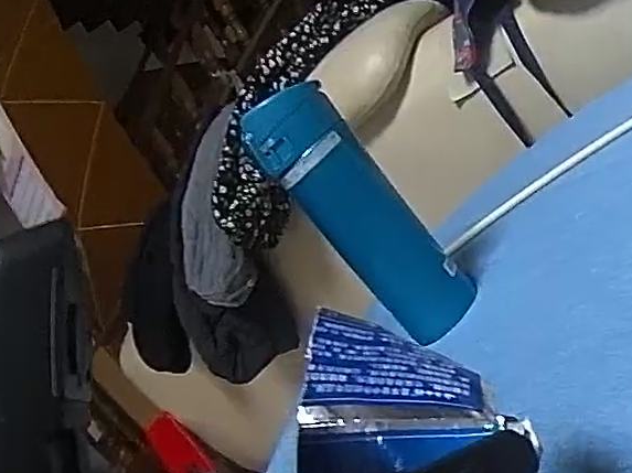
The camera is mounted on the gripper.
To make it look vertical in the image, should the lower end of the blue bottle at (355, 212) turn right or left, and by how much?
Turn it 37 degrees left.
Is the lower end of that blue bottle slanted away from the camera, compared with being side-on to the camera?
Yes.
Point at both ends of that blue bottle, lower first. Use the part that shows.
(450, 329) and (270, 90)
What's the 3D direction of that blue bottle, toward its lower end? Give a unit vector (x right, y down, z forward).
[0.66, 0.74, 0.16]
